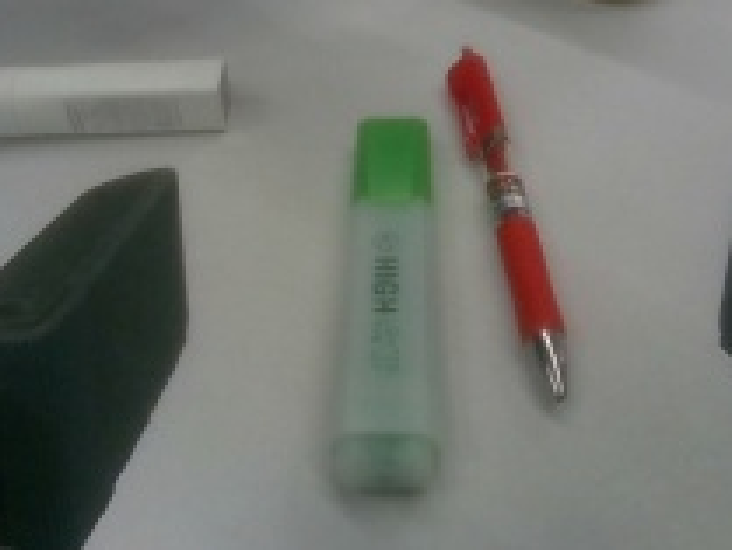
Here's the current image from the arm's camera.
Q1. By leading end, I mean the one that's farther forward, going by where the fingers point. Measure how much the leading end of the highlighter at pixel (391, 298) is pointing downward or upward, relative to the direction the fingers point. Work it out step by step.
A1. Ends: upper (394, 120); lower (387, 491)
Axis, lower to upper (right, down, forward): (0.04, -0.75, 0.66)
Fingers: (0.02, -0.44, 0.90)
Result: 22° up

